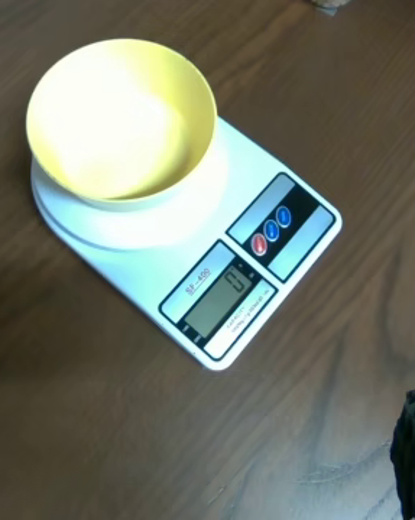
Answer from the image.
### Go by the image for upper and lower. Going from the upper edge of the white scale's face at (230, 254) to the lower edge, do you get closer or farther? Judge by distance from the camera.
Closer.

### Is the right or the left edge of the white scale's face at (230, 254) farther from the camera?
Right.

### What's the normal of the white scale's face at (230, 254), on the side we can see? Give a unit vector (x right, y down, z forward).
x=0.16, y=-0.26, z=-0.95

